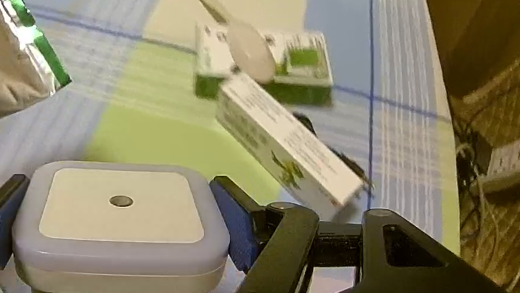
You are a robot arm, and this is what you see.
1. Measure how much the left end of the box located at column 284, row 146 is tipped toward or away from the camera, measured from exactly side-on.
Away by 14°
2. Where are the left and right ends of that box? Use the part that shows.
column 220, row 87 and column 346, row 206
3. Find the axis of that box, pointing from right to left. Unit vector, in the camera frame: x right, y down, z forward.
[-0.70, -0.66, 0.27]
